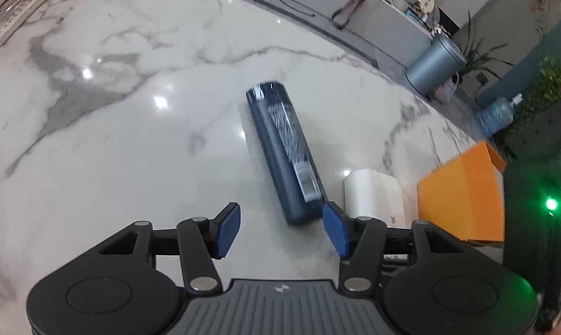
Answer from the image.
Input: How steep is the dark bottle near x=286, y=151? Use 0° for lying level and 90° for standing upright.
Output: 1°
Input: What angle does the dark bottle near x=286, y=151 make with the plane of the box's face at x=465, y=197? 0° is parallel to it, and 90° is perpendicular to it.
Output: 31°
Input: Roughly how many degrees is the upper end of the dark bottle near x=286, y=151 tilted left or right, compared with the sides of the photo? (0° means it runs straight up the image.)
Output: left by 18°
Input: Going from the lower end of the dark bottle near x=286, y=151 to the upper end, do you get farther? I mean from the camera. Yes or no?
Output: yes
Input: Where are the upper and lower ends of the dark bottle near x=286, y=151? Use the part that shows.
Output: x=264, y=82 and x=309, y=221
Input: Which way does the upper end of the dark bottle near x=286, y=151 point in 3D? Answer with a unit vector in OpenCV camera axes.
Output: (-0.28, -0.89, 0.35)
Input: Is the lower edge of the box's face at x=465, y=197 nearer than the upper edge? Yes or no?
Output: yes
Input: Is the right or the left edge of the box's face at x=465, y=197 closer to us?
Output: the right edge
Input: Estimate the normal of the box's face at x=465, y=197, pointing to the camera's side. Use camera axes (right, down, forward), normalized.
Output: (-0.87, -0.41, -0.25)
